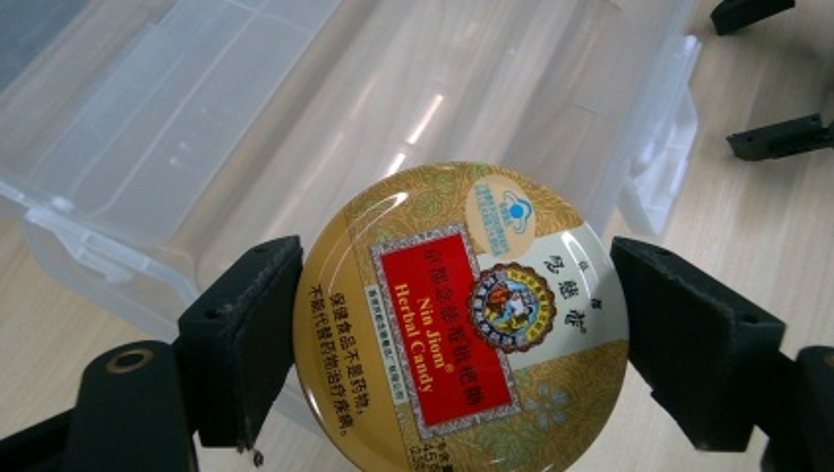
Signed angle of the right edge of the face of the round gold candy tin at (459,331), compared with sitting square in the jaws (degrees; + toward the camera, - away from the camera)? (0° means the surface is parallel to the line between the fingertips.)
0
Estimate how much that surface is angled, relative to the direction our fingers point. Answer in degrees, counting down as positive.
-26
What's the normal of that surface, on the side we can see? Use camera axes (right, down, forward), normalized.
[0.00, -0.14, -0.99]
